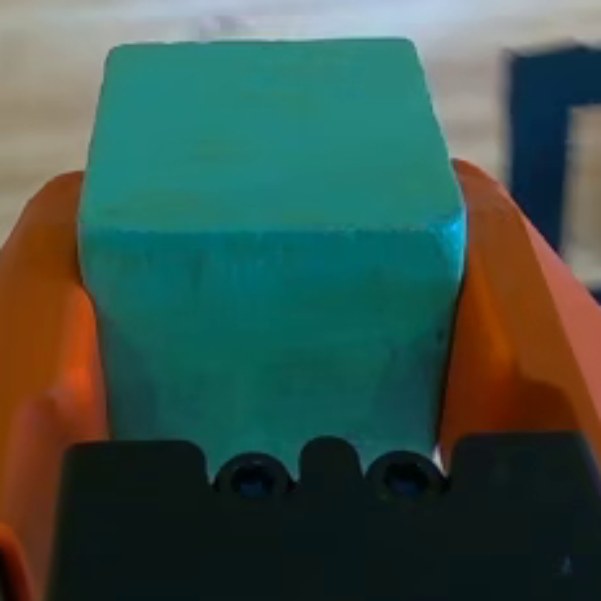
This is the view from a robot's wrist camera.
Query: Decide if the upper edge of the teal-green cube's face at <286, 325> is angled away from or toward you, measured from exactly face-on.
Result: Toward.
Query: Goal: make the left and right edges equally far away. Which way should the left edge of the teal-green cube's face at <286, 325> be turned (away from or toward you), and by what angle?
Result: Turn it 4° away from me.
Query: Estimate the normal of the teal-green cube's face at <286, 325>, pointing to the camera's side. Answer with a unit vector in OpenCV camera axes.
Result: x=0.07, y=0.64, z=-0.77
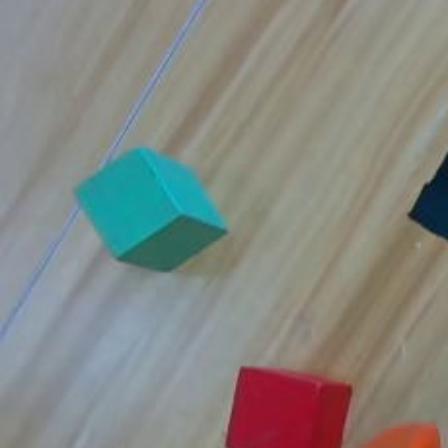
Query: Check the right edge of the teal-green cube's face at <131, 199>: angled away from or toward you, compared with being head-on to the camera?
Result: Toward.
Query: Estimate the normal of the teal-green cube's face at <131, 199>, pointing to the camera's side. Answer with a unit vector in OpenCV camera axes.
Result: x=-0.49, y=-0.18, z=-0.85
